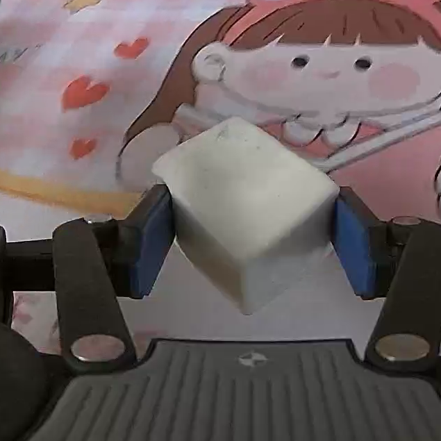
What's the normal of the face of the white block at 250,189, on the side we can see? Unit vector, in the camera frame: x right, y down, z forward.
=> x=-0.14, y=-0.62, z=-0.77
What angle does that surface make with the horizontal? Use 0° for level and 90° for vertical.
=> 7°.
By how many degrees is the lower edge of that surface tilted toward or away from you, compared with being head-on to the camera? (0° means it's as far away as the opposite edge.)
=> Toward me by 42°.
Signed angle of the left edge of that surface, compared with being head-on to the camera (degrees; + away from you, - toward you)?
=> 7
